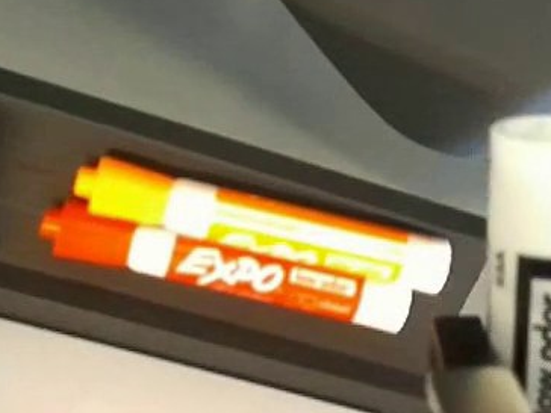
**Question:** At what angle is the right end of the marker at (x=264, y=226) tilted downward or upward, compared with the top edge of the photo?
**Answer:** down by 14°

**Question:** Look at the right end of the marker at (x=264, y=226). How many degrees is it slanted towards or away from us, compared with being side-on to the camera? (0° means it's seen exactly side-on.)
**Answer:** away by 7°

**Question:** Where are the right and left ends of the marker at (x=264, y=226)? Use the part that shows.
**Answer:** (x=449, y=272) and (x=74, y=179)

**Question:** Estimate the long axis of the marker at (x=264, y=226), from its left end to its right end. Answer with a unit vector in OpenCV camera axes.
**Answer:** (0.96, 0.24, 0.13)

